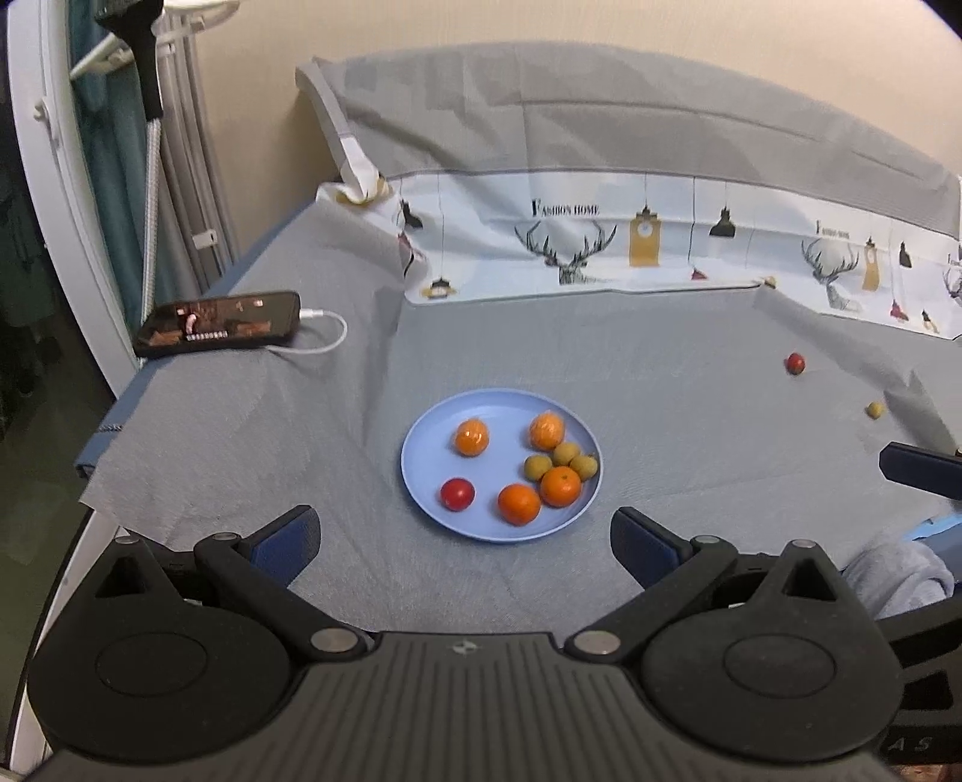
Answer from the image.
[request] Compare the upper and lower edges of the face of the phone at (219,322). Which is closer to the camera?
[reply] Lower
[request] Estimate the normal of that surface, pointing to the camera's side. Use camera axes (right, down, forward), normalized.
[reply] [0.14, -0.73, -0.67]
